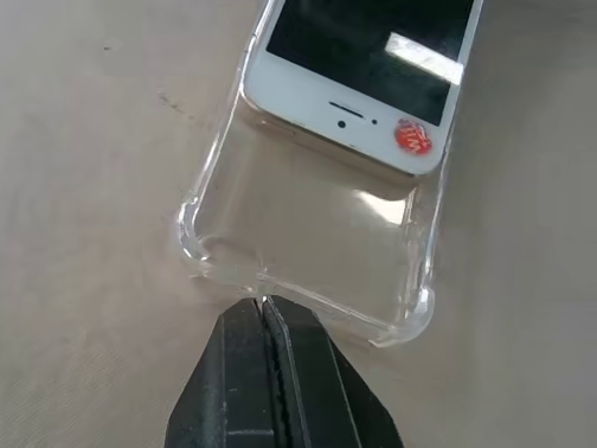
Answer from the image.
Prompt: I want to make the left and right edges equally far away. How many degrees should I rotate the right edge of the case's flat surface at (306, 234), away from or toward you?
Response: Turn it 21° toward me.

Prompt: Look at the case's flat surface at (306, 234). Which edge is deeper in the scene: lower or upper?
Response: Upper.

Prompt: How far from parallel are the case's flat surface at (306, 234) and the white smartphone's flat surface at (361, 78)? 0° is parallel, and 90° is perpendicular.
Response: 3°.

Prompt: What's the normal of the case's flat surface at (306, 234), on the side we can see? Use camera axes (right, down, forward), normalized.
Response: (0.31, -0.42, -0.85)

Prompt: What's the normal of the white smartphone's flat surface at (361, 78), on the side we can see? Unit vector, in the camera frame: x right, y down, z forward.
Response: (0.29, -0.39, -0.88)

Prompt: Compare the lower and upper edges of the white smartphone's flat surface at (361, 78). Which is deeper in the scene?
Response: Upper.

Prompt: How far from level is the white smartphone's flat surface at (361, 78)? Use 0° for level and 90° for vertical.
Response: 4°.

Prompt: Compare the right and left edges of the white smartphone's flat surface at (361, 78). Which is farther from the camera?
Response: Right.

